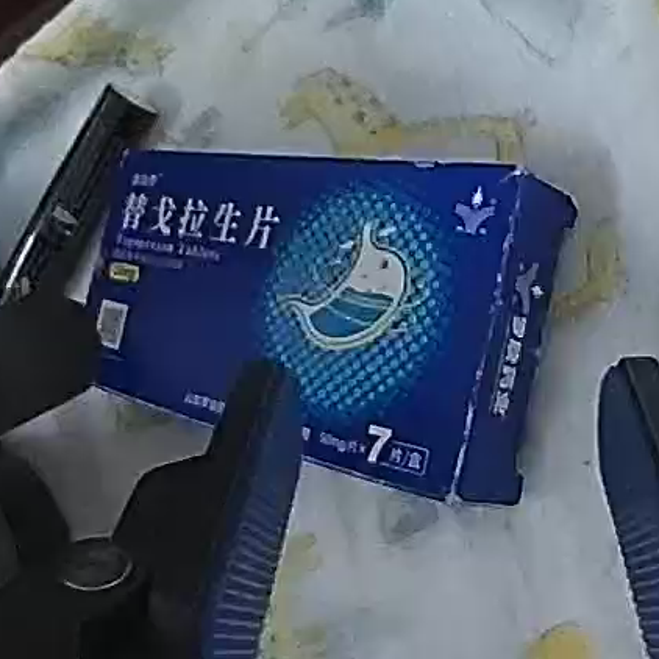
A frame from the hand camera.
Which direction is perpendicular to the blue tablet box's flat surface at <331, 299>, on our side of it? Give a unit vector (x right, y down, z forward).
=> (-0.64, -0.18, -0.75)
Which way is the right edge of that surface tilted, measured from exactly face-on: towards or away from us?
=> towards
